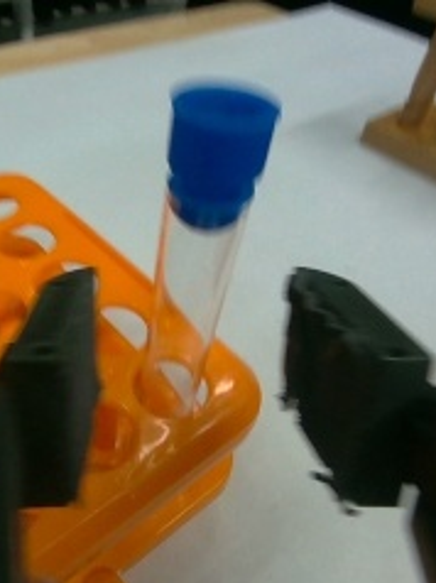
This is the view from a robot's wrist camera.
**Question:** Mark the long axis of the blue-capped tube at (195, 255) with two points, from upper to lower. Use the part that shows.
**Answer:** (228, 85) and (163, 416)

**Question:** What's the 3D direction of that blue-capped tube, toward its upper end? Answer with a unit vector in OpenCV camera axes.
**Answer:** x=0.18, y=-0.69, z=-0.70

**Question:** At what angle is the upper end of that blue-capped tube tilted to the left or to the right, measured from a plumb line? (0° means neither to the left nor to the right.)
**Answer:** 0 degrees

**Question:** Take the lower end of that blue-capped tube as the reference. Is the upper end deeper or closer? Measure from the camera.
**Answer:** closer

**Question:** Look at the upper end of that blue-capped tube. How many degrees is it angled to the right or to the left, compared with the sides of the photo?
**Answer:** right by 11 degrees

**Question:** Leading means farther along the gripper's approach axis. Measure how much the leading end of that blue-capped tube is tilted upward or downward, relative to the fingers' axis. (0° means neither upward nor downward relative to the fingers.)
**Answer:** down by 61 degrees

